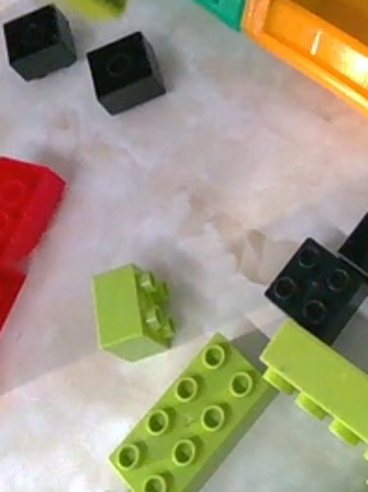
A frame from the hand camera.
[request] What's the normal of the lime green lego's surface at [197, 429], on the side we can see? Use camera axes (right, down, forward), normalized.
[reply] x=-0.33, y=-0.32, z=-0.89
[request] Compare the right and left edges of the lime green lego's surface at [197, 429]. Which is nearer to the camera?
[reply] Right.
